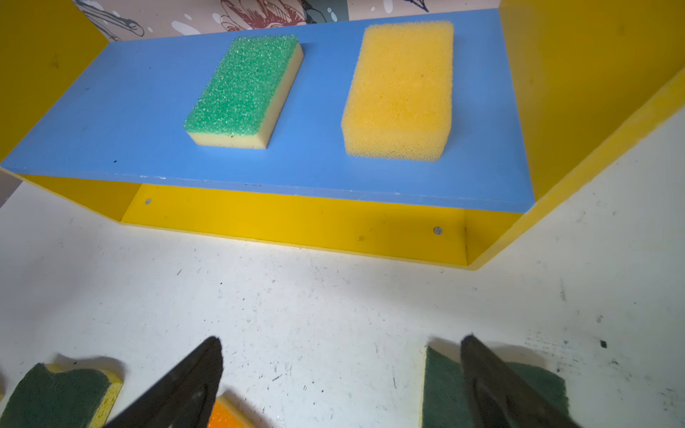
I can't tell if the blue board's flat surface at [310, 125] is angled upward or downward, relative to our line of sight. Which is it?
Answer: upward
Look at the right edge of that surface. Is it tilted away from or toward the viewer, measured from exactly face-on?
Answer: toward the viewer
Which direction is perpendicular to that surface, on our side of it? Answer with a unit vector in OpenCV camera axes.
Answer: [-0.15, -0.44, -0.89]
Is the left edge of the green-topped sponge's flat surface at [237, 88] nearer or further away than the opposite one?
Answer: further away
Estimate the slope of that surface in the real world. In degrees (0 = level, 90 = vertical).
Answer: 1 deg
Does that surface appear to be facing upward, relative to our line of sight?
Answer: yes
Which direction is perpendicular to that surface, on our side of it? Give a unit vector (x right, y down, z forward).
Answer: [-0.16, -0.43, -0.89]
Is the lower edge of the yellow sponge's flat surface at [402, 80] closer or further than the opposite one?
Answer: closer
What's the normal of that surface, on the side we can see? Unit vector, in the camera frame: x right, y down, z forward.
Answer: [-0.15, -0.43, -0.89]
